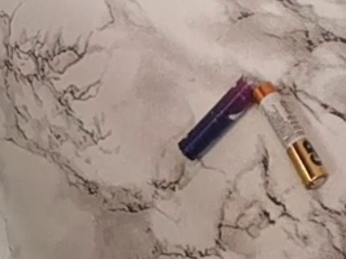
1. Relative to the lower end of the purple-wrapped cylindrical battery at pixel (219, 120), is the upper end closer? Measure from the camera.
yes
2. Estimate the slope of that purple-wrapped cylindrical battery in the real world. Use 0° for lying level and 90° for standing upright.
2°
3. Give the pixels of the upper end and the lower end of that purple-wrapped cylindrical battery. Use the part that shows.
(251, 84) and (185, 155)
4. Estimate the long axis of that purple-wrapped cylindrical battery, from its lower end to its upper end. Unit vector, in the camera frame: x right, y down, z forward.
(0.66, -0.68, -0.31)
